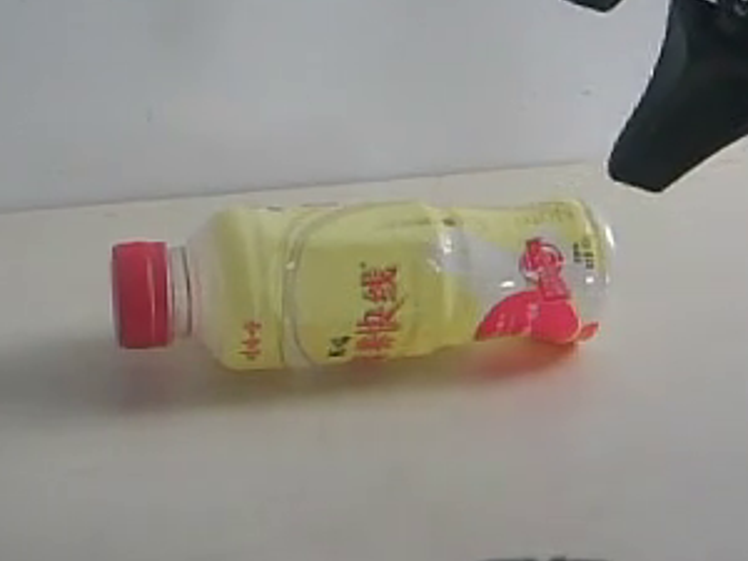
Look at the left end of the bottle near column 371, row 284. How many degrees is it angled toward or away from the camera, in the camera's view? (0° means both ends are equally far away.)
11 deg toward

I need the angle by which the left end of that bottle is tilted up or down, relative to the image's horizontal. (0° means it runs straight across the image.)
2 deg down

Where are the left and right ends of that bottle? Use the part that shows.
column 113, row 294 and column 614, row 275

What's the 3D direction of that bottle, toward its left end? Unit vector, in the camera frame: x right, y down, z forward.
x=-0.98, y=0.04, z=-0.19

